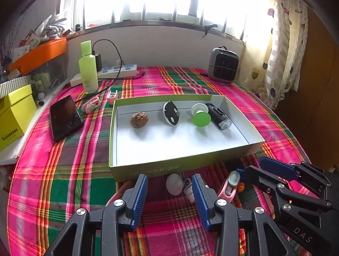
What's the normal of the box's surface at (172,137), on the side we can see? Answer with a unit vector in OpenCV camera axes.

[0.10, -0.73, -0.68]

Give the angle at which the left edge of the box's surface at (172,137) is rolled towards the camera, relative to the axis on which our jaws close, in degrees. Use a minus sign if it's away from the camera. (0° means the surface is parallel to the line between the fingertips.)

5

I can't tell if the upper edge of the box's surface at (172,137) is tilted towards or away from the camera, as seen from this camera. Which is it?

Away

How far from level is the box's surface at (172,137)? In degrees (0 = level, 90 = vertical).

1 deg

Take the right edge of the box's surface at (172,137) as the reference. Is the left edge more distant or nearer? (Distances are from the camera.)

Nearer

